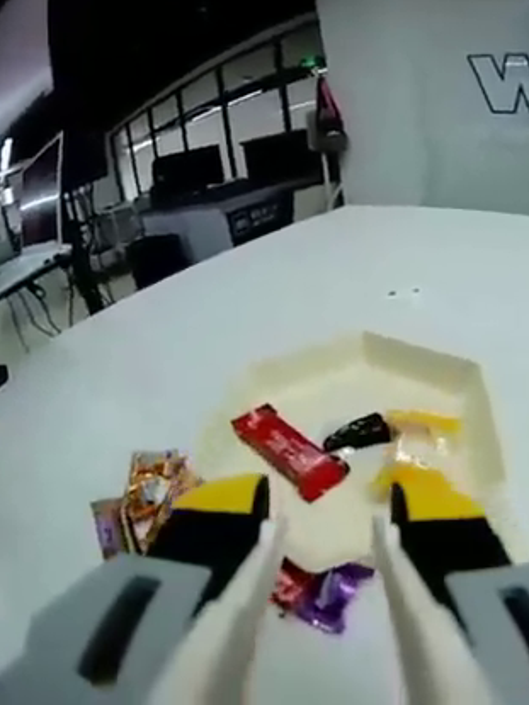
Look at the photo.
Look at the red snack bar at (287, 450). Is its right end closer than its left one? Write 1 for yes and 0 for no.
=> 1
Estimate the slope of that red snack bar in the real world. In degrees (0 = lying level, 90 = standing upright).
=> 3 degrees
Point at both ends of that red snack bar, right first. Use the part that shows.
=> (332, 489) and (243, 409)
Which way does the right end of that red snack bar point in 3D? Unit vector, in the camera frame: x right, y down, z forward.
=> x=0.54, y=0.38, z=-0.75
